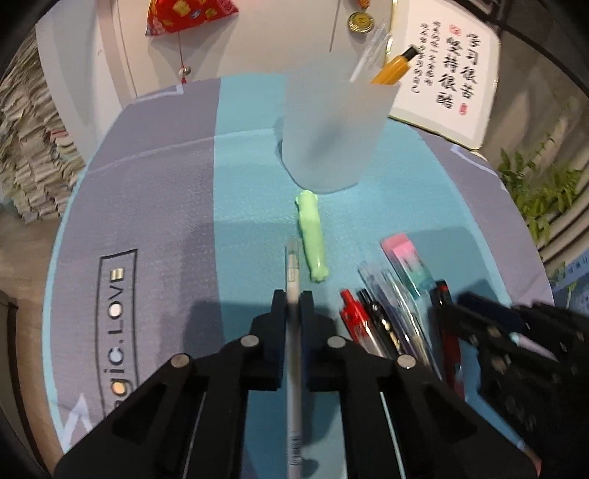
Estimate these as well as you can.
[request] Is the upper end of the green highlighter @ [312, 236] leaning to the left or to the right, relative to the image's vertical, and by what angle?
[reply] to the left by 9 degrees
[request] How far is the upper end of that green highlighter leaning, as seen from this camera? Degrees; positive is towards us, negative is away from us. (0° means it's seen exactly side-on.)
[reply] -27
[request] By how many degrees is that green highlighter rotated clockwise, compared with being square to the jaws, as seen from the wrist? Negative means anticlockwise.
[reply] -9
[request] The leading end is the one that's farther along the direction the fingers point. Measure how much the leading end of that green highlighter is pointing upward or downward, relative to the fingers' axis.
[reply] upward by 49 degrees
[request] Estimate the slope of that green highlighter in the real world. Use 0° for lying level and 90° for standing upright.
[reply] 3 degrees
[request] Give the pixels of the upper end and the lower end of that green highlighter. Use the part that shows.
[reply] [305, 190] and [320, 281]
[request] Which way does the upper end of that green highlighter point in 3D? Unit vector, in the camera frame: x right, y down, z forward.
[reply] [-0.11, -0.90, 0.43]
